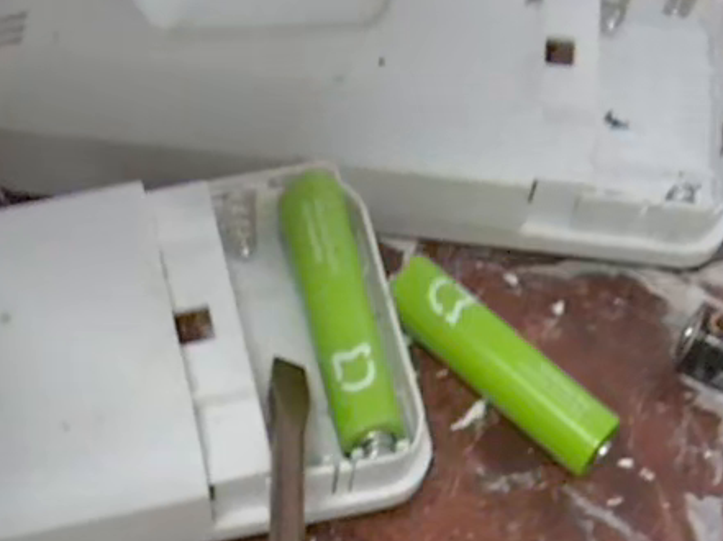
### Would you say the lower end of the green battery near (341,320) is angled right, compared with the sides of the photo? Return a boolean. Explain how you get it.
Ends: lower (374,456); upper (306,171)
Result: true

